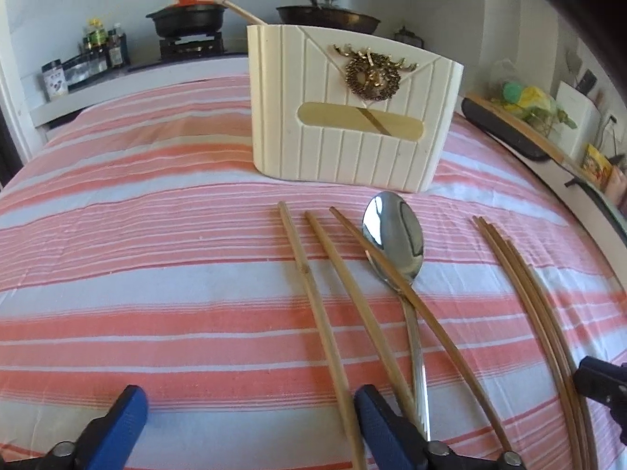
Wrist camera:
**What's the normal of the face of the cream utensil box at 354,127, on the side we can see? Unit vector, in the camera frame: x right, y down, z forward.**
x=0.07, y=0.65, z=-0.76

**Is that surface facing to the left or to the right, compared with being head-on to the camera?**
Right.

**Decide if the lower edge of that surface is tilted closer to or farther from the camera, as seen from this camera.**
Farther.

